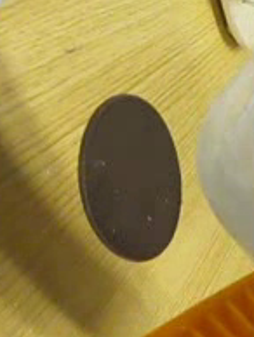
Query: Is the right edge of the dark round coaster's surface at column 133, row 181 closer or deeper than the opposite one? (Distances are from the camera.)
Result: Deeper
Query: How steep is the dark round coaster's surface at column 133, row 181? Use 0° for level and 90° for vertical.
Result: 1 degree
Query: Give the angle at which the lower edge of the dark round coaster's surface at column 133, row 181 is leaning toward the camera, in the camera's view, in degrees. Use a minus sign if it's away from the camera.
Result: 3
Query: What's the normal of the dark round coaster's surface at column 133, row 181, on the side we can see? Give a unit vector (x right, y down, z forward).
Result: [0.79, -0.04, -0.61]
